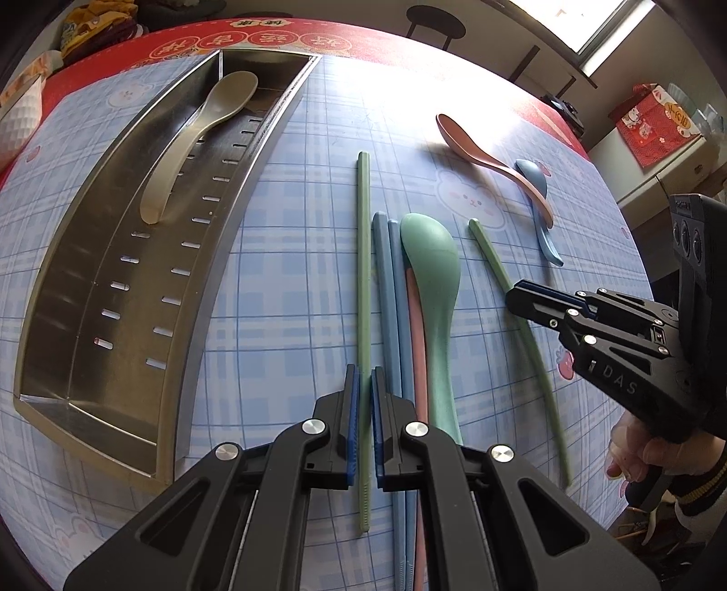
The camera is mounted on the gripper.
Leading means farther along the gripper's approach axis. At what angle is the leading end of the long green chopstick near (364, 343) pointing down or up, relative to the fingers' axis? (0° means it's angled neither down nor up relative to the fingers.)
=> Up by 57 degrees.
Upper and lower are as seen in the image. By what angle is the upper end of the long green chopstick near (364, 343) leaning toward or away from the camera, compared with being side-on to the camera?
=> Away by 16 degrees.
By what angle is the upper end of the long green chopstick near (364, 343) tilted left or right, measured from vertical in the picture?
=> 0 degrees.
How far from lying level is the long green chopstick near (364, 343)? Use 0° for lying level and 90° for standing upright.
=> 1 degree.
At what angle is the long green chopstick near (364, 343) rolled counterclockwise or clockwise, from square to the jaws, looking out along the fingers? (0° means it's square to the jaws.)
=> 0 degrees.
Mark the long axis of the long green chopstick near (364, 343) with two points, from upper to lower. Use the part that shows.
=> (363, 151) and (364, 532)
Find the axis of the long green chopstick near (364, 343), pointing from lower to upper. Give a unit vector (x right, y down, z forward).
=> x=0.00, y=-0.94, z=0.33
